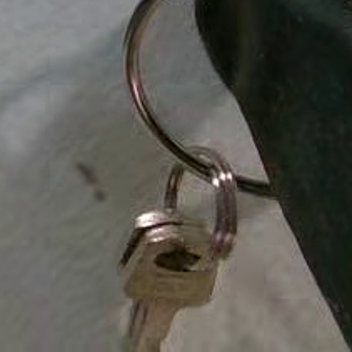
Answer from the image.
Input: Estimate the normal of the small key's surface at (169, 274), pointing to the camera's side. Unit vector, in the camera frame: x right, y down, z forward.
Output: (0.04, 0.71, -0.70)
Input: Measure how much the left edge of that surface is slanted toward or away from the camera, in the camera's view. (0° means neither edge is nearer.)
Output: toward by 1 degree
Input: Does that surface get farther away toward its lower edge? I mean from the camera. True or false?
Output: true
